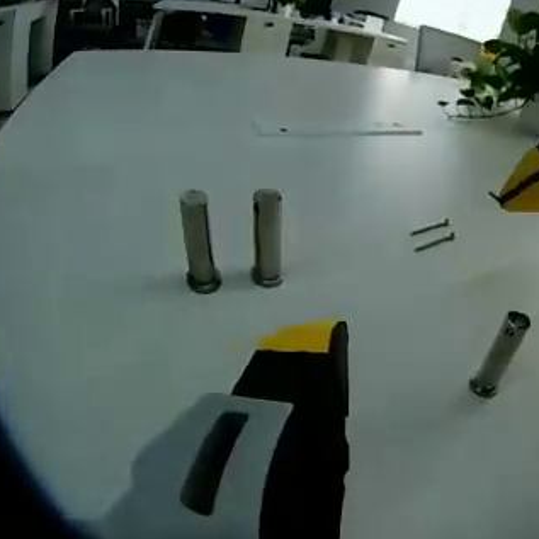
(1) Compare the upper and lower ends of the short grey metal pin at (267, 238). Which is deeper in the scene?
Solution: the lower end
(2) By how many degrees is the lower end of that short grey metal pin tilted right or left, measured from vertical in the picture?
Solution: left by 2 deg
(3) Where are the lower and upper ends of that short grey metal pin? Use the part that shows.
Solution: (267, 286) and (270, 190)
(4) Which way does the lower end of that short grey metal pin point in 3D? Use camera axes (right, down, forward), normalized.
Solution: x=-0.03, y=0.77, z=0.64
